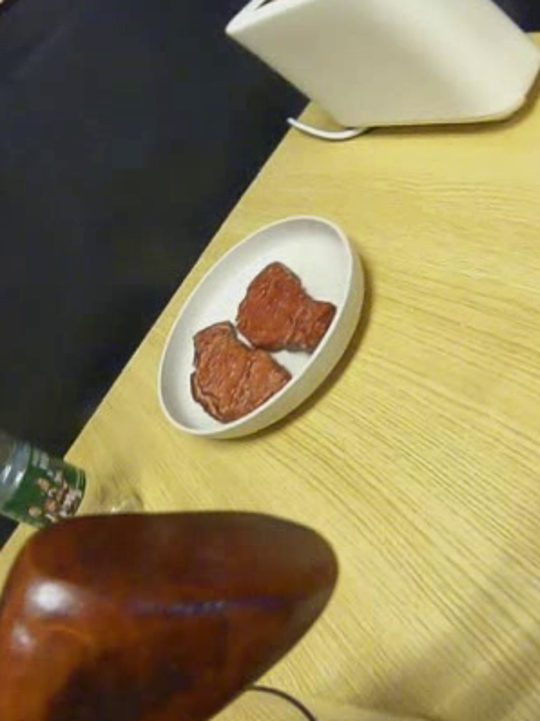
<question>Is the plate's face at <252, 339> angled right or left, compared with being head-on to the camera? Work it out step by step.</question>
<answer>Normal (right, down, forward): x=-0.66, y=-0.47, z=-0.59
Result: left</answer>
